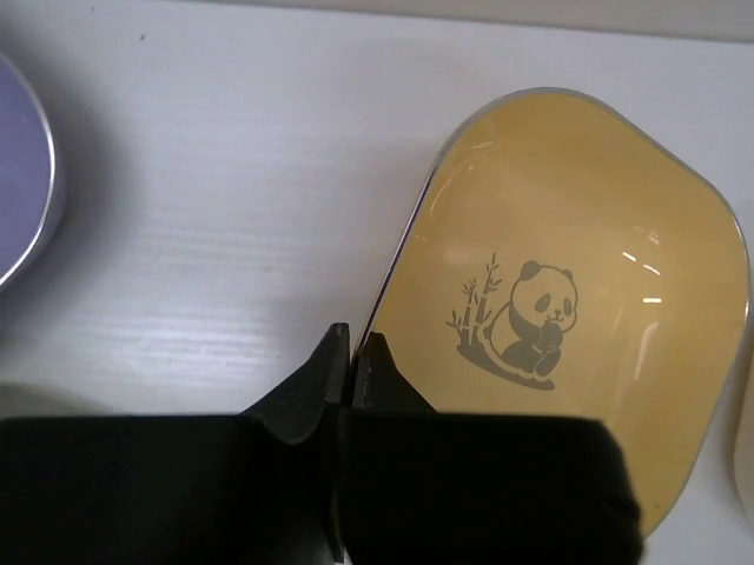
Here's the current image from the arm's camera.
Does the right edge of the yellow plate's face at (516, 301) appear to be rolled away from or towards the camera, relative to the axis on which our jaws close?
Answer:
away from the camera
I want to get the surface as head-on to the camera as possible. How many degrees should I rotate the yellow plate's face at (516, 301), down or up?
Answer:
turn it up by 8°
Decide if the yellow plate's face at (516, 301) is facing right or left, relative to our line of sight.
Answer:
right
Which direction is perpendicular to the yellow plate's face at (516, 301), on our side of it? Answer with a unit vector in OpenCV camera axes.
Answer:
x=0.19, y=0.09, z=-0.98
